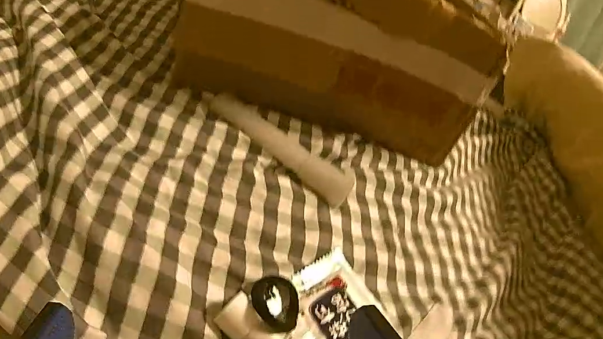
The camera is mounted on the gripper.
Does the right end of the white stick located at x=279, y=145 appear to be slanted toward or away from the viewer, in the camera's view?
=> toward
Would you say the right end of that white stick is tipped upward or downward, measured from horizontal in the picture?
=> down
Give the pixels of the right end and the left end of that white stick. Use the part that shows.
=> x=346, y=199 and x=211, y=95
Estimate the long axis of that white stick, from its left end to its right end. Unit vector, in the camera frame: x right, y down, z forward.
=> [0.77, 0.61, -0.20]
